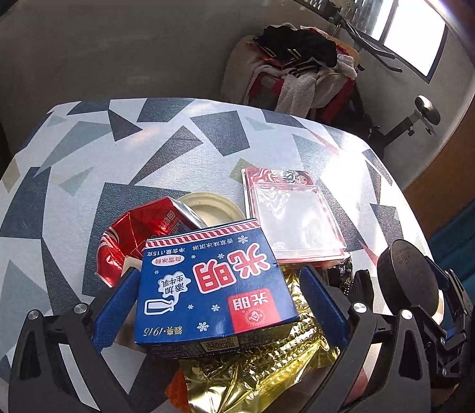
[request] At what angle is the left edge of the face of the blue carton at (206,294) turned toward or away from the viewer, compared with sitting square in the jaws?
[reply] 6° away from the viewer
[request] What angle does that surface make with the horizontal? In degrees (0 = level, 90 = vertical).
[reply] 23°
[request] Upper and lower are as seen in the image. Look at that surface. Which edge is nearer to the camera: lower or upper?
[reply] The lower edge
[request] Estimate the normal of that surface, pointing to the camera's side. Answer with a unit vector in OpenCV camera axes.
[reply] x=-0.03, y=-0.79, z=-0.61
